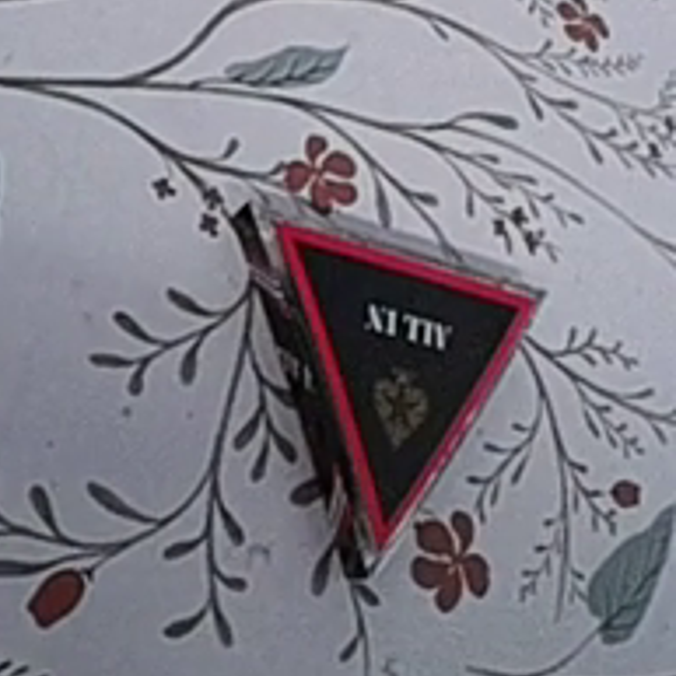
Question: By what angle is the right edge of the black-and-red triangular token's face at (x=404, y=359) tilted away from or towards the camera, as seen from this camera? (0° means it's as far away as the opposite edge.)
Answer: 33° away

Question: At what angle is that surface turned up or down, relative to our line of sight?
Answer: 13° up

